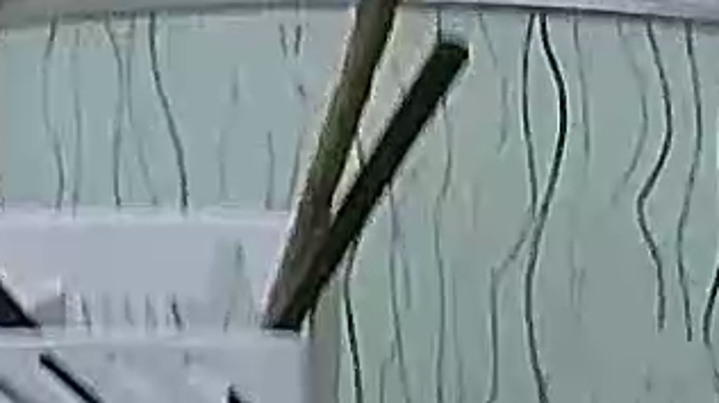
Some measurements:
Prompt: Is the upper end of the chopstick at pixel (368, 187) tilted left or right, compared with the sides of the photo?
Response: Right

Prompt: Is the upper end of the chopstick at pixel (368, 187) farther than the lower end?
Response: No

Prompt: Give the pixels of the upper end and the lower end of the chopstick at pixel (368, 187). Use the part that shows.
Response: (457, 41) and (280, 335)

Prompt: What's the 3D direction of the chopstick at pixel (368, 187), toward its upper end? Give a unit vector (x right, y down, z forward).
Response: (0.44, -0.75, -0.50)

